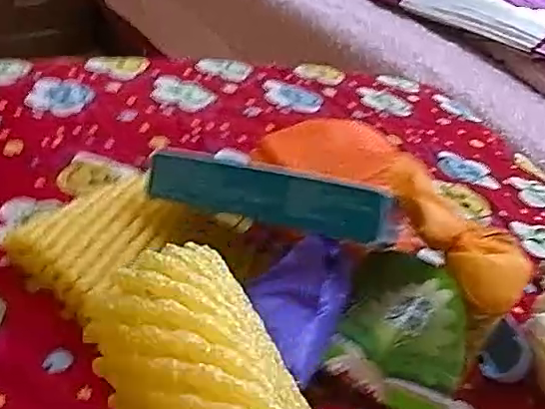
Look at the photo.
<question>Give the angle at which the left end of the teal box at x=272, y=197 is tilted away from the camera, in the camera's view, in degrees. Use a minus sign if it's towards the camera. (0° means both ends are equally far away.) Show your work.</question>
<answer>Ends: left x=148, y=171; right x=395, y=227
Axis, right to left (right, down, forward): x=-0.92, y=-0.21, z=0.34
Result: 21</answer>
